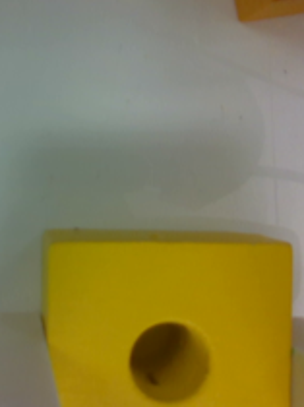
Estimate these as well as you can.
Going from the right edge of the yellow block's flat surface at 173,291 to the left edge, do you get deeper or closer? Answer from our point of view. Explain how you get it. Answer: Normal (right, down, forward): (0.23, 0.06, -0.97)
Result: closer
